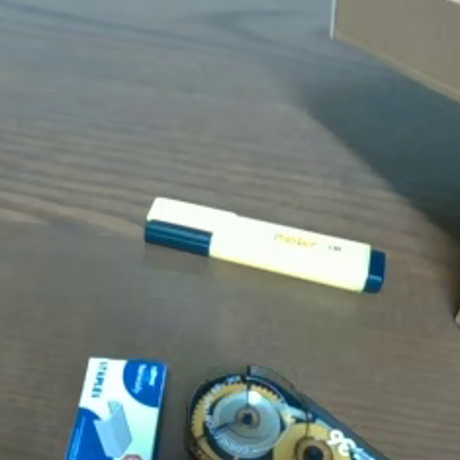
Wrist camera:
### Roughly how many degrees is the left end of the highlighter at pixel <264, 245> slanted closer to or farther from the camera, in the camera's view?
Farther by 1°

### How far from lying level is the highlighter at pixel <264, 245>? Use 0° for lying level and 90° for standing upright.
1°

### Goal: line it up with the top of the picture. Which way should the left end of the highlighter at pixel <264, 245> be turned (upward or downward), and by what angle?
Turn it down by 14°

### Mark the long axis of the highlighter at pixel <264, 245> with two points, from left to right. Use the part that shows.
<147, 217> and <385, 274>

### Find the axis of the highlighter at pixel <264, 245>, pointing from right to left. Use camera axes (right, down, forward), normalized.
x=-0.97, y=-0.23, z=0.08

